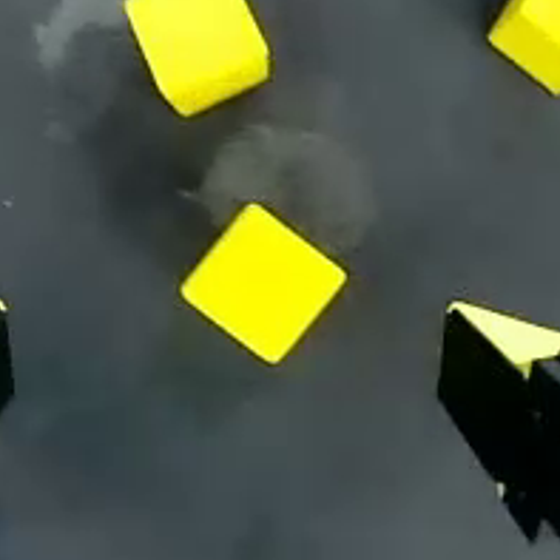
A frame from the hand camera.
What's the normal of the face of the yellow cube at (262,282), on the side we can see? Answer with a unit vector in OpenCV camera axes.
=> x=0.05, y=0.07, z=-1.00
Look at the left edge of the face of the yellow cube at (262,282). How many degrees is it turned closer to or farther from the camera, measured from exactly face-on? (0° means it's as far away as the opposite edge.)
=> closer by 1°
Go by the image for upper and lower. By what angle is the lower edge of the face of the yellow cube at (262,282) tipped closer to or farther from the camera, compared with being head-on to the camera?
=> farther by 4°
